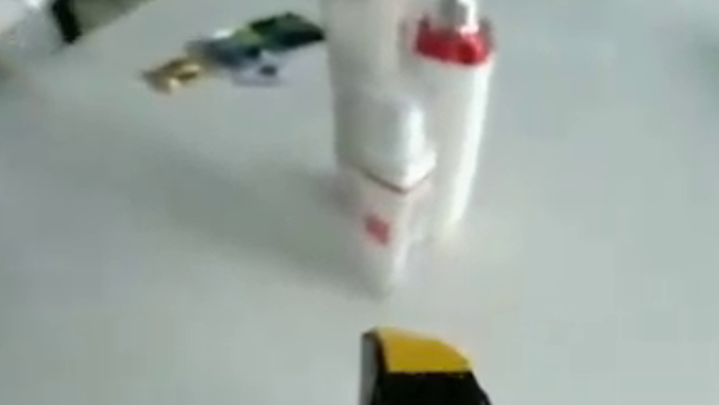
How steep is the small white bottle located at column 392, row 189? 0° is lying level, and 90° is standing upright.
81 deg.
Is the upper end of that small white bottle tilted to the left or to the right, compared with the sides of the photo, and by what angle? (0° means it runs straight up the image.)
3 deg right.
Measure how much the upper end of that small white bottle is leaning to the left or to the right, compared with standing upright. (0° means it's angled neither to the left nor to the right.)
4 deg left.
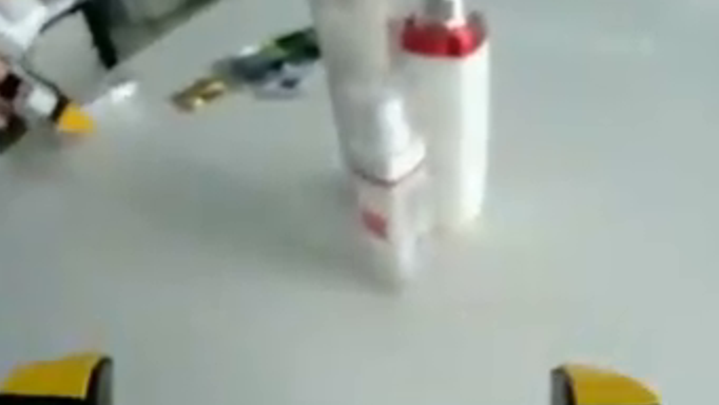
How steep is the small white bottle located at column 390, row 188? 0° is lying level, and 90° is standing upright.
84 deg.
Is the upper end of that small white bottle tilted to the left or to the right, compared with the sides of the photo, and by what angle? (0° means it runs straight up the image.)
7 deg left.
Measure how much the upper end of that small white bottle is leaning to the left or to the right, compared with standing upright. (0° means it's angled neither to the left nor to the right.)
1 deg left.
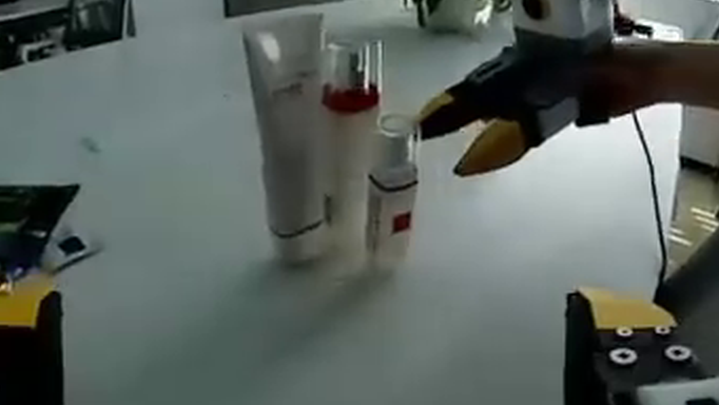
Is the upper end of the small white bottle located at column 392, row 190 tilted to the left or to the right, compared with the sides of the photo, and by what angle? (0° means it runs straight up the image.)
4 deg right.
